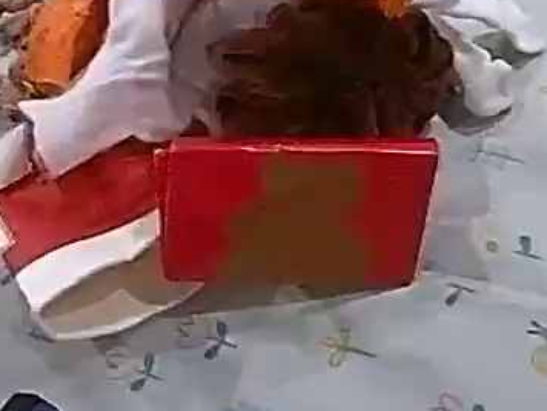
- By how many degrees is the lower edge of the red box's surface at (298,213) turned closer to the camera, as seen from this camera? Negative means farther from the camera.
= -33
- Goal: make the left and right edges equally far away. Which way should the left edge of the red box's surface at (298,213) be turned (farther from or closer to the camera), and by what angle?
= Turn it farther from the camera by 3 degrees.
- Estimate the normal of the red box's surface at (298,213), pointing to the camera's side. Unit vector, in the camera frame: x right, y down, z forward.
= [0.02, 0.54, -0.84]
